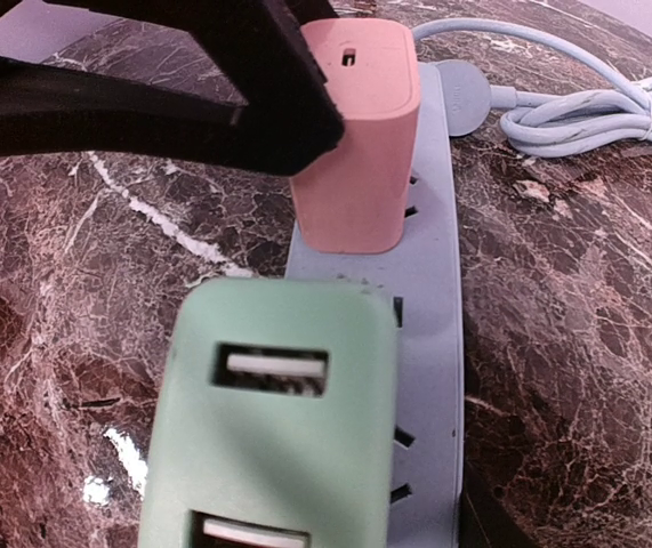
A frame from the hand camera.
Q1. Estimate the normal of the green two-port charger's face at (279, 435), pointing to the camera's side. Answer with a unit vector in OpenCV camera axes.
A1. x=-0.15, y=-0.52, z=-0.84

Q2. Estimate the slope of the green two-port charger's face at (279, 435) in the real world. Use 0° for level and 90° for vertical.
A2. 4 degrees

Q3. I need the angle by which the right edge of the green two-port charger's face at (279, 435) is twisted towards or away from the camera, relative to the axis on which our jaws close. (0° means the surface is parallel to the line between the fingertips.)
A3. 4 degrees towards the camera

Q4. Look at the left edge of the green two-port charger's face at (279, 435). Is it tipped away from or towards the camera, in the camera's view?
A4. away from the camera

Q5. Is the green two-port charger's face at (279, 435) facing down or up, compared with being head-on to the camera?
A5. up

